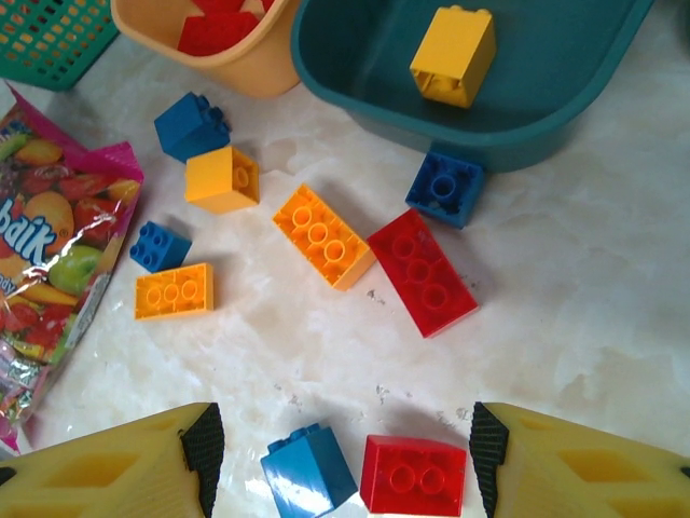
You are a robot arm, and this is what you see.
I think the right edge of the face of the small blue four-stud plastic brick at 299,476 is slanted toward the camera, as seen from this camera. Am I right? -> Yep.
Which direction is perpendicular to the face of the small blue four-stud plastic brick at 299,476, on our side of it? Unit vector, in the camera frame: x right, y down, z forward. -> (-0.38, -0.21, -0.90)
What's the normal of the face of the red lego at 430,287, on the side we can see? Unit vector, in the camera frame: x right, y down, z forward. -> (-0.42, -0.23, -0.88)
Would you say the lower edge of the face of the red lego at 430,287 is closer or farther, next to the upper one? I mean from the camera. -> Closer.
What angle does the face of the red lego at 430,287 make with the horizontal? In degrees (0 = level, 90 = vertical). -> 3 degrees.
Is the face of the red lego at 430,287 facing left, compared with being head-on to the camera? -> Yep.
